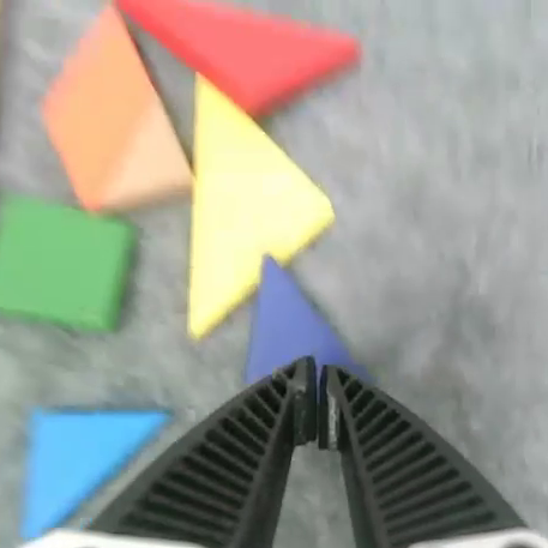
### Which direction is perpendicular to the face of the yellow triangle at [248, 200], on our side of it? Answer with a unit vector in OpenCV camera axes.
x=0.22, y=-0.31, z=-0.92

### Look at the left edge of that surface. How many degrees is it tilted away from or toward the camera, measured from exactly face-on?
12 deg toward.

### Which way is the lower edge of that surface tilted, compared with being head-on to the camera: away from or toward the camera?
Toward.

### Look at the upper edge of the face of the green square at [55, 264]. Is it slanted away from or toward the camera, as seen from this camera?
Away.

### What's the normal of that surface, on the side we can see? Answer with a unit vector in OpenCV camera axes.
x=0.27, y=-0.34, z=-0.90

